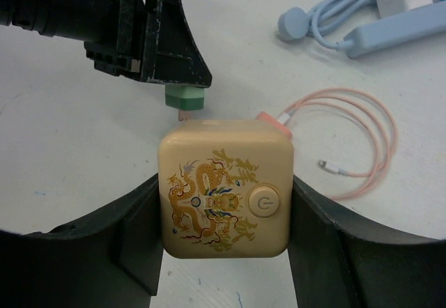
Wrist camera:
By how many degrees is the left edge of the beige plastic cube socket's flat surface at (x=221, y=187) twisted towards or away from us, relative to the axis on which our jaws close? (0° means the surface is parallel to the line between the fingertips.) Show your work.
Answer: Normal (right, down, forward): (0.01, 0.13, -0.99)
Line between the fingertips: (1.00, 0.00, -0.02)
Result: Towards by 2 deg.
